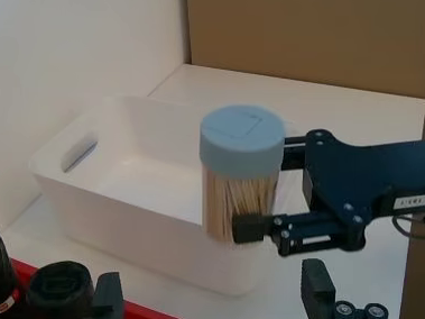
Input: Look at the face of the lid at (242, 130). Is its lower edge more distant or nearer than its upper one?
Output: Nearer
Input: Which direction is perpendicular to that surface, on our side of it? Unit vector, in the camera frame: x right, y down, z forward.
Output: (-0.02, -0.75, -0.66)
